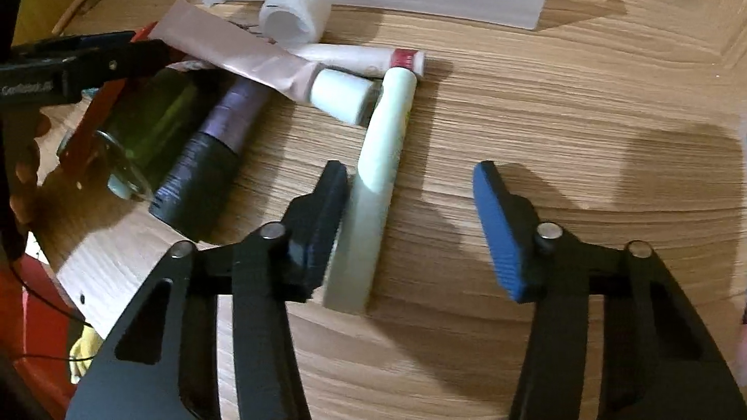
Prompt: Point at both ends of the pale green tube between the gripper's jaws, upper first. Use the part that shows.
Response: (402,68) and (343,312)

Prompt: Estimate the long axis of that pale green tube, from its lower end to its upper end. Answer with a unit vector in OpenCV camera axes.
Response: x=0.23, y=-0.96, z=0.18

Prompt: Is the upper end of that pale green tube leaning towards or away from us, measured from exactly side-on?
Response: Away.

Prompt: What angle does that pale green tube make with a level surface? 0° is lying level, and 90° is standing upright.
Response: 4 deg.

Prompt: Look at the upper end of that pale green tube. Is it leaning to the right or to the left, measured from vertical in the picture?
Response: Right.

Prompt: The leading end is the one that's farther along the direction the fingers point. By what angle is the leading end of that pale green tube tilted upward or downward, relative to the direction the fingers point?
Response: 42 deg up.

